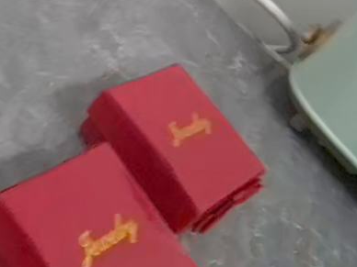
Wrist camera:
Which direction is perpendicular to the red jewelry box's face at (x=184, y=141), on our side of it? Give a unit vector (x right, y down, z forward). [0.63, -0.58, -0.52]
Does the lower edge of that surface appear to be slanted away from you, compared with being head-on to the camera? No
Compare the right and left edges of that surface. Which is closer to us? The left edge
